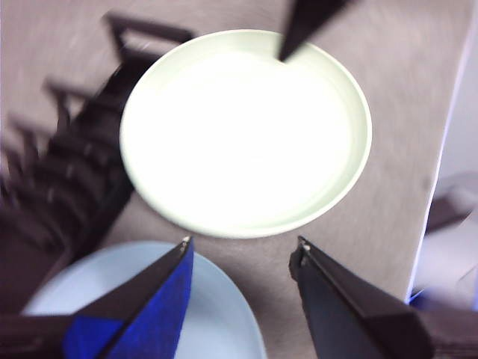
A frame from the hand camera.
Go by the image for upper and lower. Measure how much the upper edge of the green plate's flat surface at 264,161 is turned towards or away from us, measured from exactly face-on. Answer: 20° away from us.
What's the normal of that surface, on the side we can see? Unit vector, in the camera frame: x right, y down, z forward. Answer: (-0.07, -0.28, -0.96)
